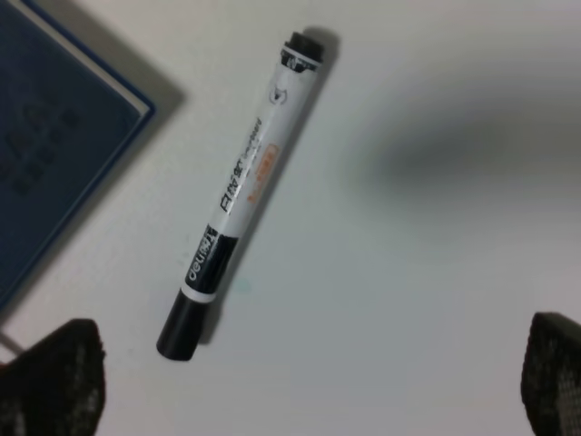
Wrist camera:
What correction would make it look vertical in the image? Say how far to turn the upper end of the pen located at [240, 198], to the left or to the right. turn it to the left by 24°
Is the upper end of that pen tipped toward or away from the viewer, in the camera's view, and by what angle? toward the viewer by 21°
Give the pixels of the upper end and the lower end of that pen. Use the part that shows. [312, 38] and [168, 358]
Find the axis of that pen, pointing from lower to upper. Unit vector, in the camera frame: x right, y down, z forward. (0.42, -0.85, -0.33)
